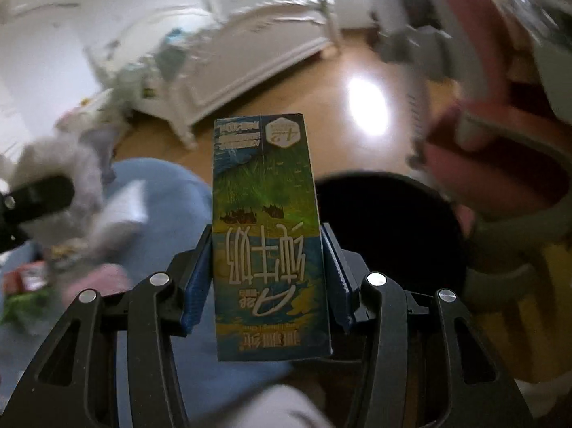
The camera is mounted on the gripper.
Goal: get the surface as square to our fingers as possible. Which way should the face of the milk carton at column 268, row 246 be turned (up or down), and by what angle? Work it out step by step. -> Normal (right, down, forward): [0.04, -0.23, -0.97]
Fingers: [-0.08, -0.41, 0.91]
Result: turn it 38 degrees down
